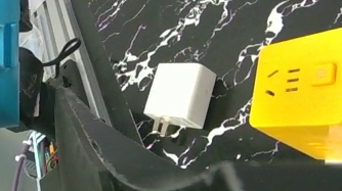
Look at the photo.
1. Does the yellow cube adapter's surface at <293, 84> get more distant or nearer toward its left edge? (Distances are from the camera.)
More distant
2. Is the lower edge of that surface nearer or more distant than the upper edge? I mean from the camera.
Nearer
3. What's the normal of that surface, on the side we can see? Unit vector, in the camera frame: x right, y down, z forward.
(-0.76, -0.34, -0.56)
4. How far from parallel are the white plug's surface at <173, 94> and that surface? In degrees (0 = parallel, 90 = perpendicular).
14°
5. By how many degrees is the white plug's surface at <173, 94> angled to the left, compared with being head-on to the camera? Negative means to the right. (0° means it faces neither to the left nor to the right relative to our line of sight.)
39
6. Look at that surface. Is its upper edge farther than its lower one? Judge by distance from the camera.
Yes
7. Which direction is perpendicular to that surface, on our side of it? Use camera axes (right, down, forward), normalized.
(-0.59, -0.36, -0.73)
